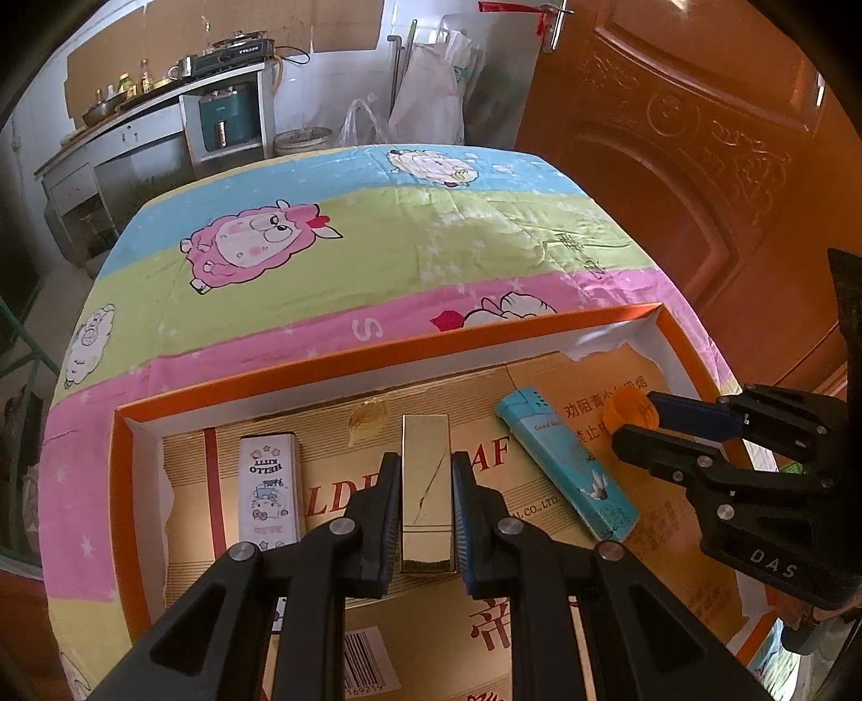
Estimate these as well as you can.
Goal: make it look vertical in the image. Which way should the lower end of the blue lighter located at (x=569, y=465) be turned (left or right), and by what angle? Turn it left by 39 degrees.
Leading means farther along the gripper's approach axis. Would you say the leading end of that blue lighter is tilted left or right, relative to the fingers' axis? Left.
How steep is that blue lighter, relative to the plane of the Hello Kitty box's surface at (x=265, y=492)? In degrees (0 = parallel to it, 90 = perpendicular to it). 0 degrees.
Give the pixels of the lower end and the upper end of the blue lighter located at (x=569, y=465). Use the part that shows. (x=626, y=538) and (x=509, y=392)
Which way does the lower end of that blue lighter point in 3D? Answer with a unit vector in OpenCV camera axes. [0.55, 0.67, -0.50]
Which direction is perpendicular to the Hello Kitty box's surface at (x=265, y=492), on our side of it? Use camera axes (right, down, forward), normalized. [0.13, -0.66, -0.74]
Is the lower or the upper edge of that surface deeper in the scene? The upper edge.
